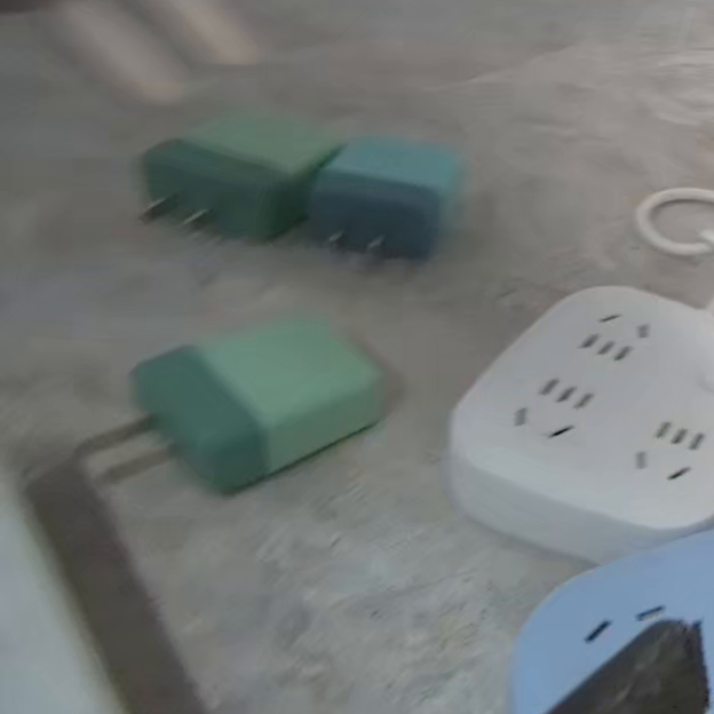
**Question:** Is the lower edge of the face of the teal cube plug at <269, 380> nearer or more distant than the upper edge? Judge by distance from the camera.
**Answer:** Nearer.

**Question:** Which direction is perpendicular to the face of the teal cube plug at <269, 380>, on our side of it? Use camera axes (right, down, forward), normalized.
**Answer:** (-0.05, -0.71, -0.70)

